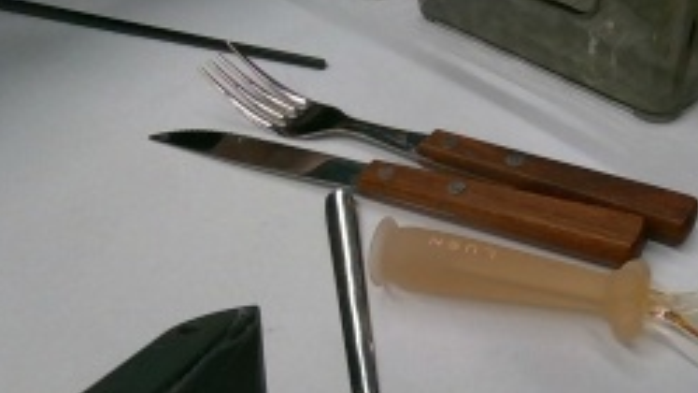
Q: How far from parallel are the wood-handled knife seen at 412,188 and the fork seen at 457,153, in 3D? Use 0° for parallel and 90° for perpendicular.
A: 3°.
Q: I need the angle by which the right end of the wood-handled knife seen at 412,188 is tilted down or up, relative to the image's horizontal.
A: 13° down.
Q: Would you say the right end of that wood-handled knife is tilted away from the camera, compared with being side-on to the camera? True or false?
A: False.
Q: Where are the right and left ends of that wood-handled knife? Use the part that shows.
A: 644,243 and 154,127
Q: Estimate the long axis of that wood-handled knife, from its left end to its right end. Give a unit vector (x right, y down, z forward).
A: [0.76, 0.19, -0.62]
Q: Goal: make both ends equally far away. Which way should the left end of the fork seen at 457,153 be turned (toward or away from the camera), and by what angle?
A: Turn it 38° toward the camera.
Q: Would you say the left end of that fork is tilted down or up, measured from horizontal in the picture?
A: Up.
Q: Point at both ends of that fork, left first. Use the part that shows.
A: 199,89 and 697,215
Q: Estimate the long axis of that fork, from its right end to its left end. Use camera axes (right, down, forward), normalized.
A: [-0.72, -0.23, 0.65]
